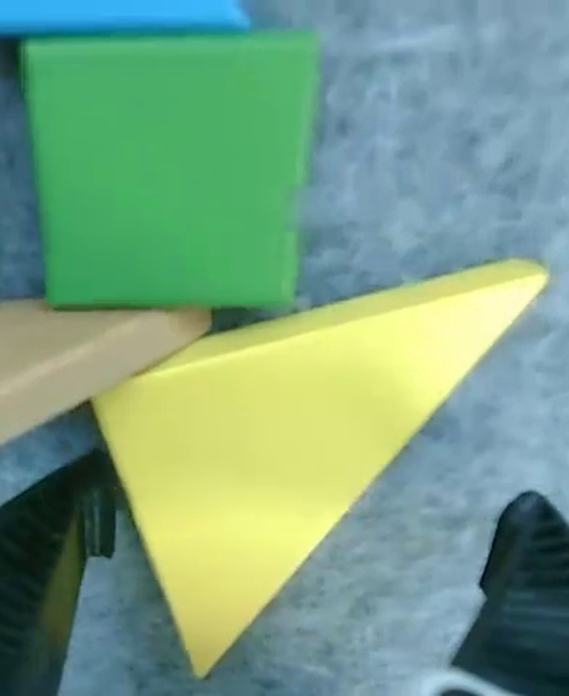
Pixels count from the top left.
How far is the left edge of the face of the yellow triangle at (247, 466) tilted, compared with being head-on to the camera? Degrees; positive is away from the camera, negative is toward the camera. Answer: -6
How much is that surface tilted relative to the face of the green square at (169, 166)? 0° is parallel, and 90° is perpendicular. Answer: 0 degrees
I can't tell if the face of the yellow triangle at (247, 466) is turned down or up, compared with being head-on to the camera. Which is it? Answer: Down
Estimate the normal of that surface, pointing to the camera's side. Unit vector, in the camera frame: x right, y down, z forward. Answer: (0.14, 0.47, -0.87)
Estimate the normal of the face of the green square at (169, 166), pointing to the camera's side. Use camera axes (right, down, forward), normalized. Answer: (0.14, 0.46, -0.87)
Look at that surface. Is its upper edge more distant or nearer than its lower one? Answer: Nearer
